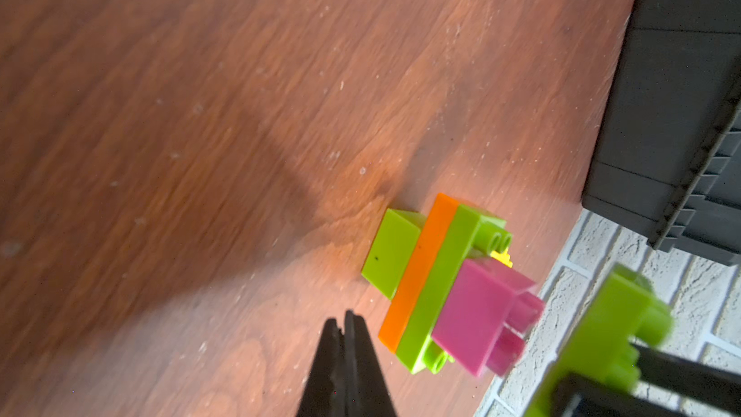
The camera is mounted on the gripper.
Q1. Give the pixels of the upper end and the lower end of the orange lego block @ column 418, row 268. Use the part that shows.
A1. column 449, row 196 and column 384, row 346

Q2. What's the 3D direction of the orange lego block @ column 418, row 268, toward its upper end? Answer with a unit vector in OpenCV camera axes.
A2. [0.39, -0.89, -0.25]

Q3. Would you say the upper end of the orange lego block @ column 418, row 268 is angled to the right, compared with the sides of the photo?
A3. Yes

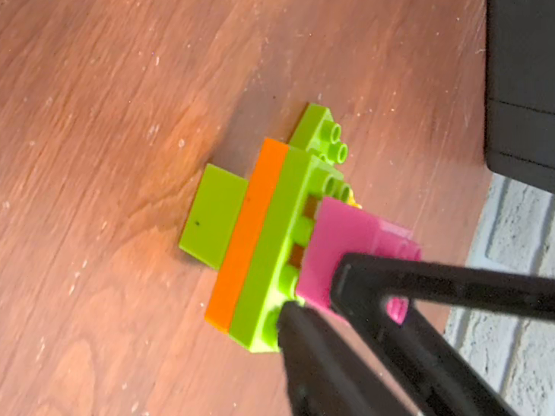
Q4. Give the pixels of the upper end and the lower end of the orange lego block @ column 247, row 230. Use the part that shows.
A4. column 276, row 140 and column 216, row 327

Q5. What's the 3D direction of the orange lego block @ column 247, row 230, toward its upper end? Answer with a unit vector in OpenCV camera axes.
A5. [0.35, -0.93, -0.05]

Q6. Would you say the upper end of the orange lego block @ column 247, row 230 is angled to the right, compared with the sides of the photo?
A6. Yes

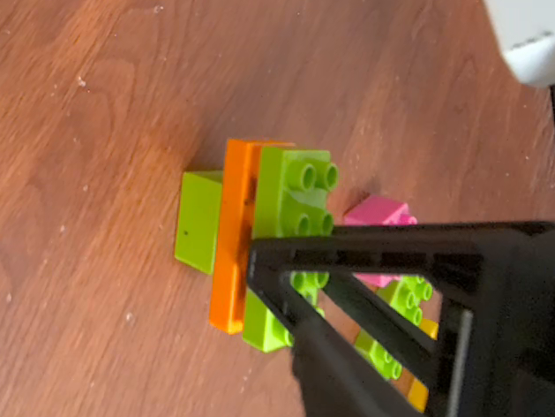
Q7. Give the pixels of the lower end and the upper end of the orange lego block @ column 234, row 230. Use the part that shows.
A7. column 223, row 332 and column 244, row 135

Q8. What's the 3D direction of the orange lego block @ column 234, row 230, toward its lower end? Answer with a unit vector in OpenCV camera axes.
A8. [-0.15, 0.98, 0.15]

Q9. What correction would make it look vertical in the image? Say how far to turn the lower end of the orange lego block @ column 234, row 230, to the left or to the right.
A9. Turn it right by 6 deg

